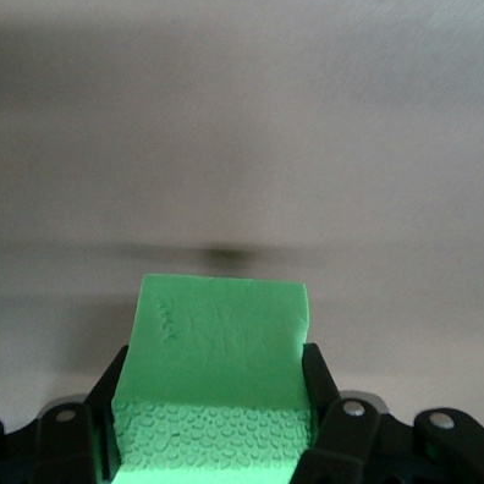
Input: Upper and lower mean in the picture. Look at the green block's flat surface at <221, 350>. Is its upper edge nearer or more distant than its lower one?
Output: more distant
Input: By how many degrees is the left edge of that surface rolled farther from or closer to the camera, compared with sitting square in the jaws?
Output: 4° closer
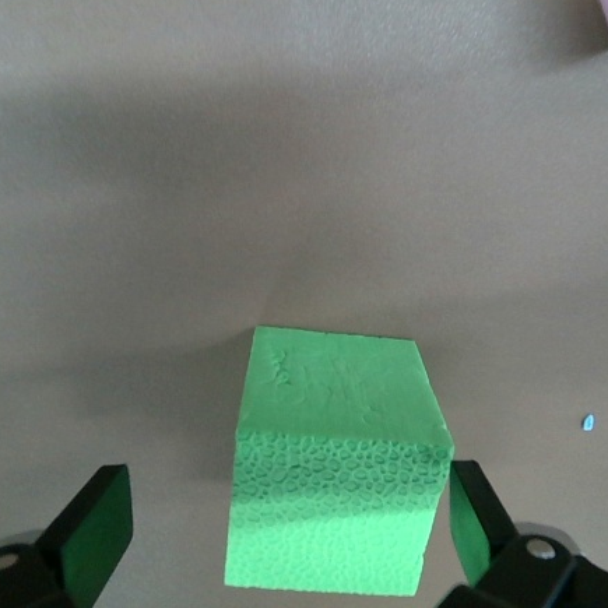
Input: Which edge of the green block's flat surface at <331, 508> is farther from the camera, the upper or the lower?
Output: lower
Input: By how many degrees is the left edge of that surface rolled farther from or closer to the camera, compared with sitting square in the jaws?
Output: 1° closer
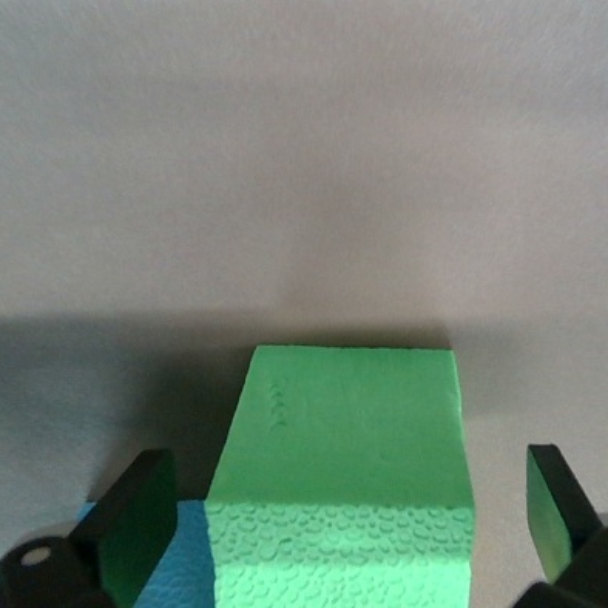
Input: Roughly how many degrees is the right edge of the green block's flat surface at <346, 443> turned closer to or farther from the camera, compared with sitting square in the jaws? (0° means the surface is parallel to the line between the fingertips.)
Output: 2° farther
